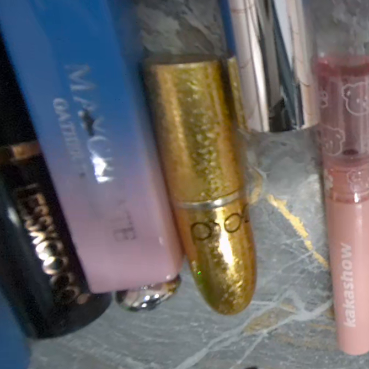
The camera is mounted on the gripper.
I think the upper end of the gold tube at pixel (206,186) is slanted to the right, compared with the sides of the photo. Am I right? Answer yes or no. no
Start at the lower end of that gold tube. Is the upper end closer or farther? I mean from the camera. closer
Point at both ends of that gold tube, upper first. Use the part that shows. (179,53) and (233,314)
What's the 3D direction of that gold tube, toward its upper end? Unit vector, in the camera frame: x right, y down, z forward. (-0.20, -0.92, -0.33)
